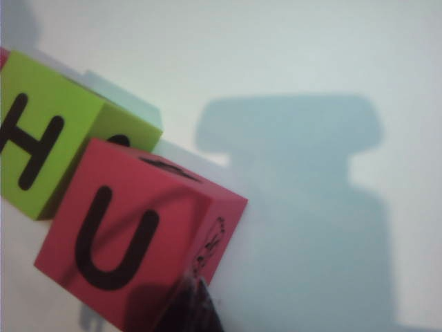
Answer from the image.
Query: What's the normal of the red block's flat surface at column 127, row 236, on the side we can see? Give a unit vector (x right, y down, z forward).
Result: (-0.27, -0.14, -0.95)
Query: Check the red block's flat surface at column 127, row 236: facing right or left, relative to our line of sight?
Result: Left.
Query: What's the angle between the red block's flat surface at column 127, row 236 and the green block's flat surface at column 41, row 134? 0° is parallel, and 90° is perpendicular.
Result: 1 deg.
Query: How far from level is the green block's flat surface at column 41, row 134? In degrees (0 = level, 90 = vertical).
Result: 2 deg.
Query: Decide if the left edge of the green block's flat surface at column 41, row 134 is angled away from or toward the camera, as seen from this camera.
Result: Away.
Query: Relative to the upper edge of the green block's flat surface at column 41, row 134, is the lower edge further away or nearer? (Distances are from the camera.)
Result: Nearer.
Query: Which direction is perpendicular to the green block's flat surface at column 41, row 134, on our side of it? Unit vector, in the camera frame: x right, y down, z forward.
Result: (-0.26, -0.16, -0.95)
